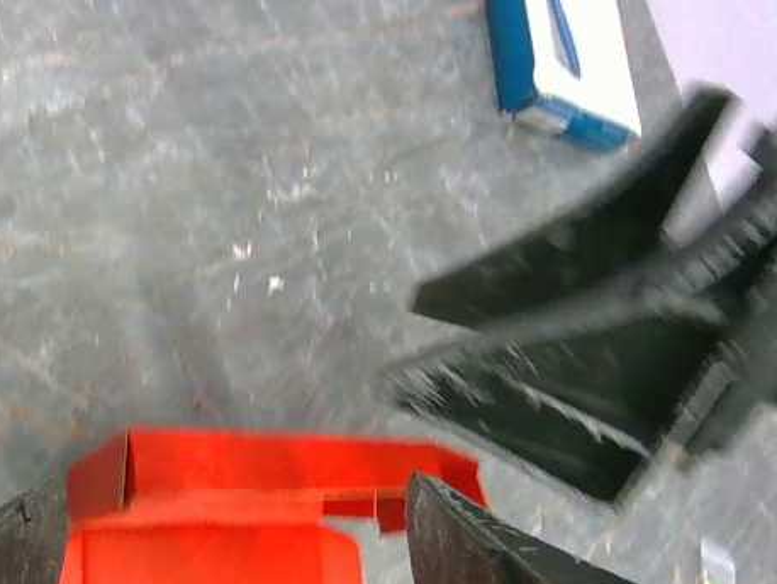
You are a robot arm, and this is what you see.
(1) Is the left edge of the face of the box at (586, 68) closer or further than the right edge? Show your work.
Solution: Normal (right, down, forward): x=0.61, y=-0.35, z=-0.71
Result: closer
